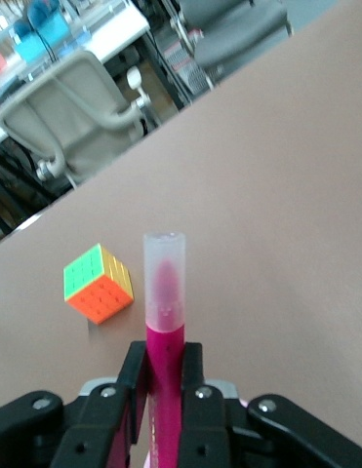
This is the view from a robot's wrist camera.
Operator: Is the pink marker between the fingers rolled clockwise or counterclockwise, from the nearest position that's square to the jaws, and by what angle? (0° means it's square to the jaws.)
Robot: 3 deg clockwise
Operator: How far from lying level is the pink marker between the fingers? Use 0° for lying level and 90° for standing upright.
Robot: 47 deg
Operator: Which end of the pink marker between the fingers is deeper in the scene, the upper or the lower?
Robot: the lower end
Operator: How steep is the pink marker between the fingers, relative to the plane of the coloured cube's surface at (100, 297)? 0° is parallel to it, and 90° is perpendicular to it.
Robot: 19 deg
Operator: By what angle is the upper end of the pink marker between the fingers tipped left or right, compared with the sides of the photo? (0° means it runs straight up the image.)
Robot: 0 deg
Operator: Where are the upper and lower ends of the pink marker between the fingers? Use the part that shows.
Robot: (166, 233) and (164, 467)
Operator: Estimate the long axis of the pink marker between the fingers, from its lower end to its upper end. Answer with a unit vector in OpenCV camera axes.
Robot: (0.02, -0.97, -0.25)
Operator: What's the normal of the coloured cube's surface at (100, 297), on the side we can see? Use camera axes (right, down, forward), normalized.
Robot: (0.25, 0.54, -0.80)
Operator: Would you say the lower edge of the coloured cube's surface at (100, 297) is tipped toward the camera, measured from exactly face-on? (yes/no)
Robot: no
